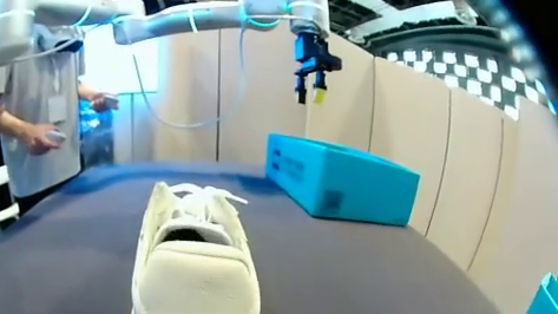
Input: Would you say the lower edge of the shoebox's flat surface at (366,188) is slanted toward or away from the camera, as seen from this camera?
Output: away
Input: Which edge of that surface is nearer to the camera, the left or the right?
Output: left
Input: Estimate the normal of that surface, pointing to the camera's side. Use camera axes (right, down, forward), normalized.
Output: [0.33, 0.15, -0.93]
